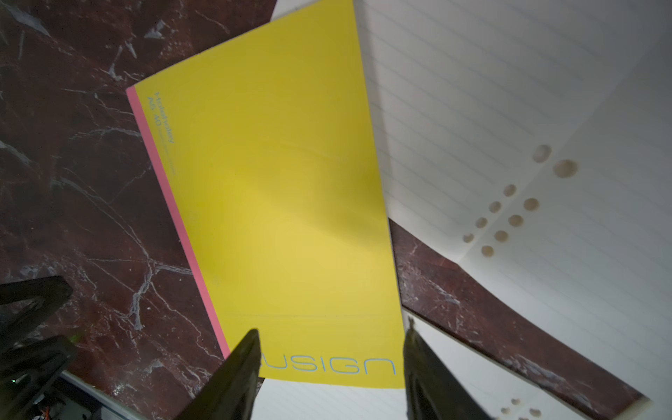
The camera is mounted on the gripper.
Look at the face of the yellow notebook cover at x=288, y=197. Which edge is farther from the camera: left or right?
Left.

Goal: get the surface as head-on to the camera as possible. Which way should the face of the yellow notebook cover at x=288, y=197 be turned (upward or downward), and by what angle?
Turn it up by 15°.

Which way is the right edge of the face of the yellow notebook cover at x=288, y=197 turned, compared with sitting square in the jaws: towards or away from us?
Towards.

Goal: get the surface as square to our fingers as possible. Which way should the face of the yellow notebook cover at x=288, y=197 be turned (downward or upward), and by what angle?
Turn it down by 10°.

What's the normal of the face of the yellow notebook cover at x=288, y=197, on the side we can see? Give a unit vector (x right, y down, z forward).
x=-0.22, y=0.29, z=-0.93

